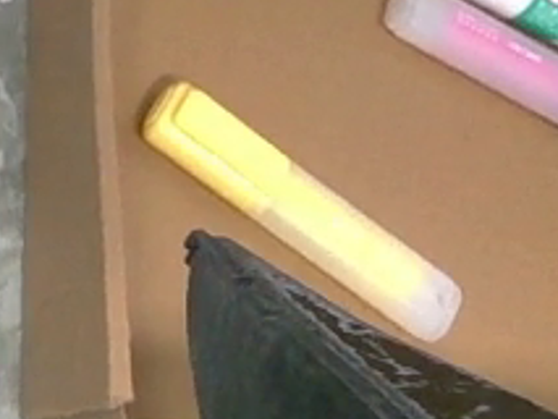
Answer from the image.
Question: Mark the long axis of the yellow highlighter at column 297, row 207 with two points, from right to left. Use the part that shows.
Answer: column 452, row 324 and column 154, row 99

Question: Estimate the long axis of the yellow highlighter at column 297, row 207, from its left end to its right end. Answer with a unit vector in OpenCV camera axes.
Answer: x=0.74, y=0.58, z=0.34

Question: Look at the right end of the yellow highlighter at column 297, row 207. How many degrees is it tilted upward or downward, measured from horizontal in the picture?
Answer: Down by 37 deg.

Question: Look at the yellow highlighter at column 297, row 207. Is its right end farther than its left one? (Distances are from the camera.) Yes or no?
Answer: Yes.

